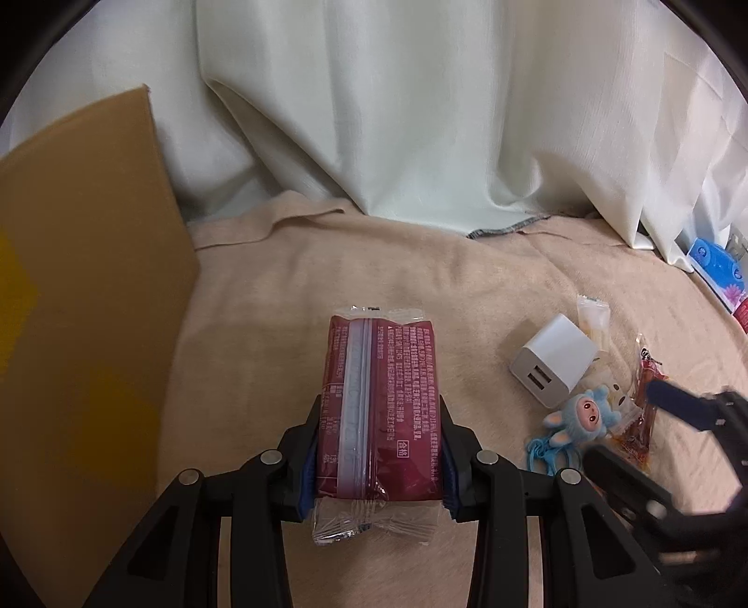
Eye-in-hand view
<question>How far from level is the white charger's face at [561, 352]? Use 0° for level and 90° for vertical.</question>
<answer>0 degrees</answer>
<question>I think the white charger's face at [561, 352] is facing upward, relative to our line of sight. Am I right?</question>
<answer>yes</answer>
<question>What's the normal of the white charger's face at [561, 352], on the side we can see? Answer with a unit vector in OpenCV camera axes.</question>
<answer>(0.00, -0.66, -0.75)</answer>
